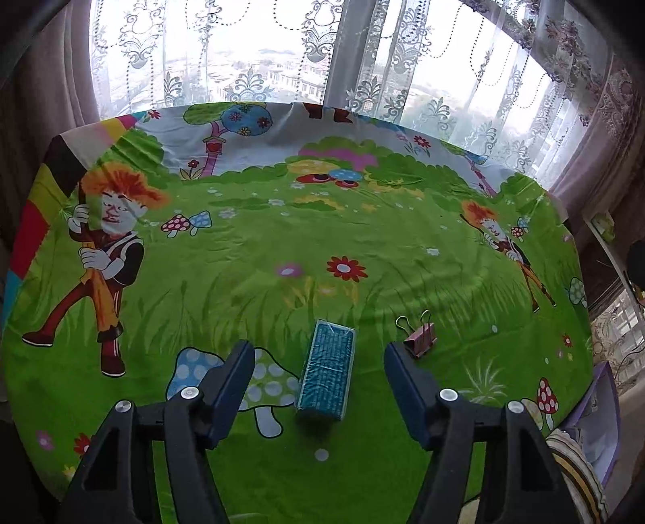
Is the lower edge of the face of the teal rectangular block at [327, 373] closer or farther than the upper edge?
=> Closer.
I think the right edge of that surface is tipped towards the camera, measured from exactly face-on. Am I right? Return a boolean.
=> False
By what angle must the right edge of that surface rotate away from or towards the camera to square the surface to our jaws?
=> Turn it 10° towards the camera.
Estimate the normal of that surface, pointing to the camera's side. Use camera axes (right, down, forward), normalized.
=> x=0.20, y=-0.69, z=-0.69
